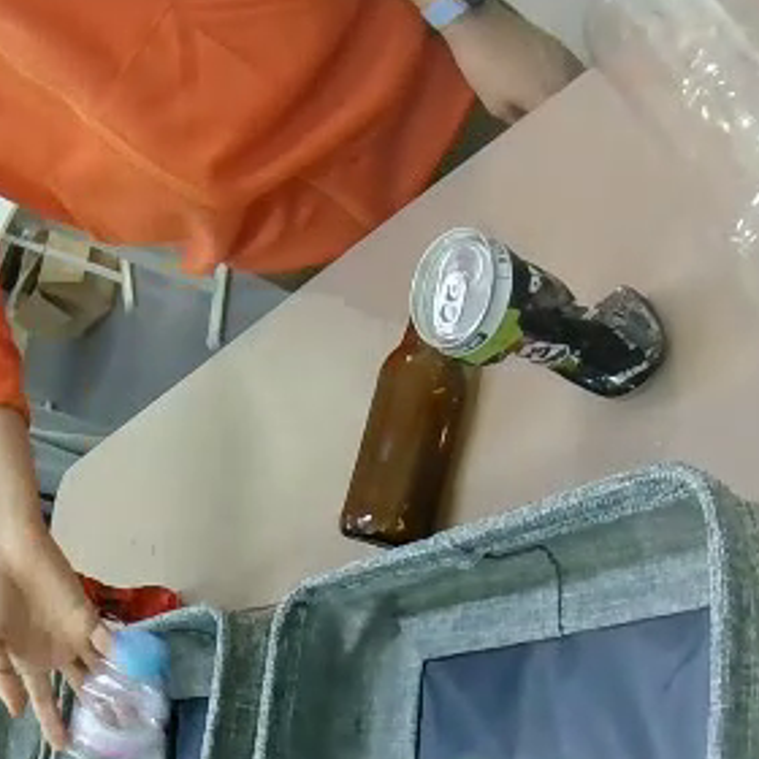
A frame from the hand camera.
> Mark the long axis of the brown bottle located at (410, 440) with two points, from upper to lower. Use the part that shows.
(435, 333) and (384, 546)
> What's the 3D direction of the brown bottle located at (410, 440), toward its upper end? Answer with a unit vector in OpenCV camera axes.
(0.23, -0.94, 0.23)
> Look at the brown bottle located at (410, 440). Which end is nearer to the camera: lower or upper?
The lower end.
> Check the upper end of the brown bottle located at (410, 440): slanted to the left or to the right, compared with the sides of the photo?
To the right.
